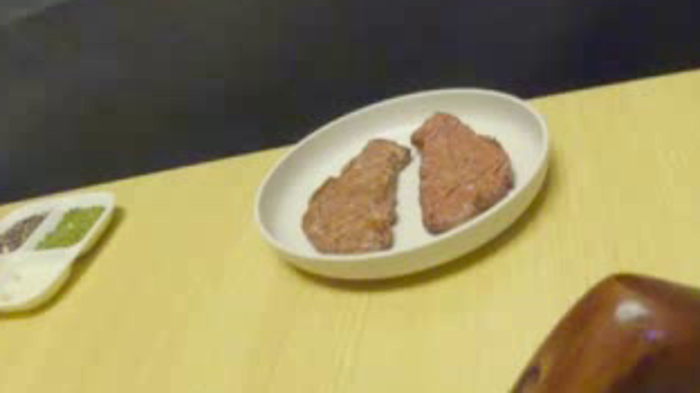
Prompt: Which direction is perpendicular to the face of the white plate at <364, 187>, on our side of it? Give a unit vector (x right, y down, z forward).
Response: (-0.38, -0.75, -0.54)

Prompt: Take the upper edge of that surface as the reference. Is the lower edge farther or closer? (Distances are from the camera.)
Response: closer

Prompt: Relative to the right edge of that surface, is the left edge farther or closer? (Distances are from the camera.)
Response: farther

